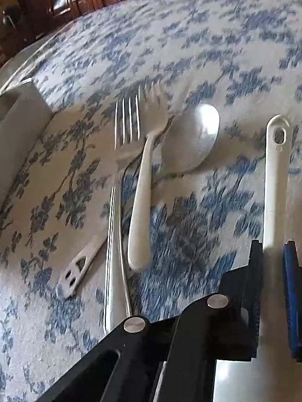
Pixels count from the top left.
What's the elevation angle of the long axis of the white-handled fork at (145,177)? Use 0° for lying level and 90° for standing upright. 4°
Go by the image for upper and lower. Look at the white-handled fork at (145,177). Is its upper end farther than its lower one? yes
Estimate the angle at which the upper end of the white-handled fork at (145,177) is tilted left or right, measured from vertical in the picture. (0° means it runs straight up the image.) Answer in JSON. {"direction": "right", "degrees": 8}
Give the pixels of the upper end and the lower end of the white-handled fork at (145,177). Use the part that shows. (163,85) and (137,271)
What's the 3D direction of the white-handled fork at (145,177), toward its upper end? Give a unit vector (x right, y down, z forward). [0.08, -0.81, 0.59]
